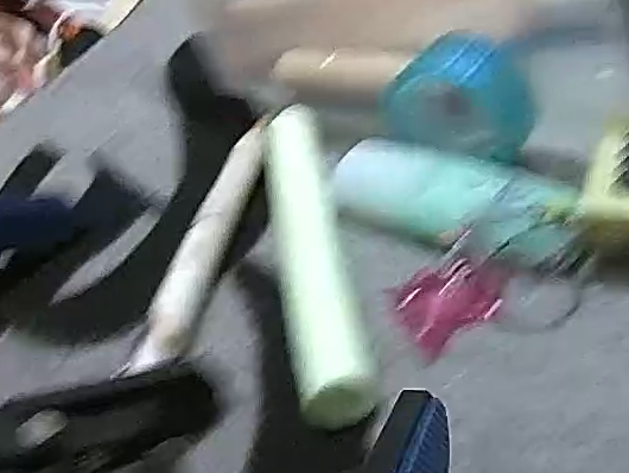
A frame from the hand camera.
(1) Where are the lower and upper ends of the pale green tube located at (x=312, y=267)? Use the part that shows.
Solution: (x=346, y=426) and (x=287, y=107)
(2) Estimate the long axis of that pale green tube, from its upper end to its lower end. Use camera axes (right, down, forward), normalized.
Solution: x=0.12, y=0.63, z=-0.77
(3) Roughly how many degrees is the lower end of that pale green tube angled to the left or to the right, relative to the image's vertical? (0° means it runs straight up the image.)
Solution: 10° right
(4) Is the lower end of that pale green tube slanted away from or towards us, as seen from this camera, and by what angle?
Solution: 51° towards
